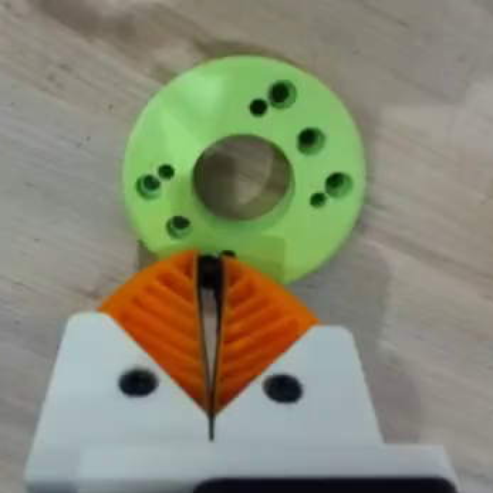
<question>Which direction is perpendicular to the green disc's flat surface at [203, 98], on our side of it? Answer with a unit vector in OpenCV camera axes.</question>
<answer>(0.07, 0.35, -0.93)</answer>
